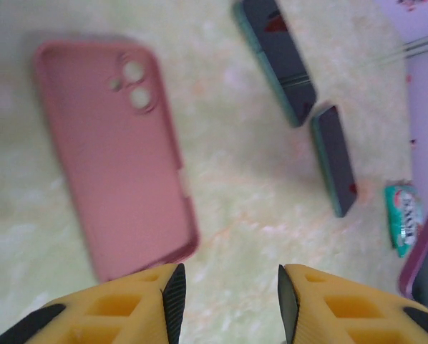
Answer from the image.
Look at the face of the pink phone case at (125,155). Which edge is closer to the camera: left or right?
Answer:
the left edge
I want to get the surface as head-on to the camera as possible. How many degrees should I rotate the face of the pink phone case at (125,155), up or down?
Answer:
turn it 8 degrees down
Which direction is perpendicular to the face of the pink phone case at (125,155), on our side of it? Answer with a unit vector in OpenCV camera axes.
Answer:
x=0.66, y=-0.07, z=-0.75
